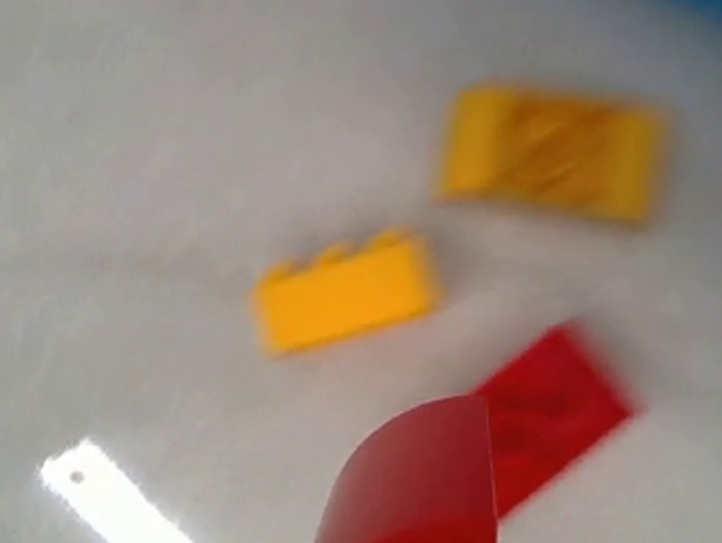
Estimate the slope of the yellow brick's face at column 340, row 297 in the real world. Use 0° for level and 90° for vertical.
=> 1°
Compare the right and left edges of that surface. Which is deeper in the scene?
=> the left edge
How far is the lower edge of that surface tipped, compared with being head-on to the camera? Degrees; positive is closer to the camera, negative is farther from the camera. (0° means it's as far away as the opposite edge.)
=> 6
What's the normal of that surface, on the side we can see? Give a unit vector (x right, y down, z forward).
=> [-0.14, -0.12, -0.98]
